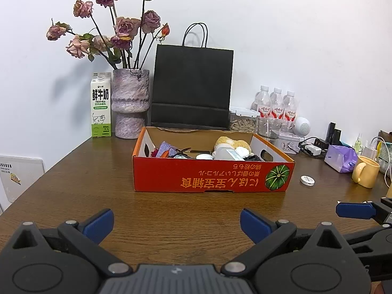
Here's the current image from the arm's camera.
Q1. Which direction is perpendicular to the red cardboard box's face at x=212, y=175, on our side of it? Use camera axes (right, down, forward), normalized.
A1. x=0.15, y=0.37, z=-0.92

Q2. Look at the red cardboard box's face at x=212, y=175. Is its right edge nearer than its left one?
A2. nope

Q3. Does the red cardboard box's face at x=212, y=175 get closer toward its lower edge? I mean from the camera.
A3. nope

